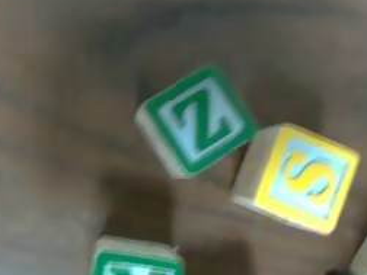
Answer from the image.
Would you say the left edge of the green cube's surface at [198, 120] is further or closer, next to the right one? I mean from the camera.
Closer
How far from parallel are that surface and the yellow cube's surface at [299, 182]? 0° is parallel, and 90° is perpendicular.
1°
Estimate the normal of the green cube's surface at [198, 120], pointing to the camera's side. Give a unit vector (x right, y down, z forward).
[0.16, -0.07, -0.99]
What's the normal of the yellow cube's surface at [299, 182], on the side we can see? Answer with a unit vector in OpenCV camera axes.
[0.17, -0.07, -0.98]
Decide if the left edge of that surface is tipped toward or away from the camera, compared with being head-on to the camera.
Toward
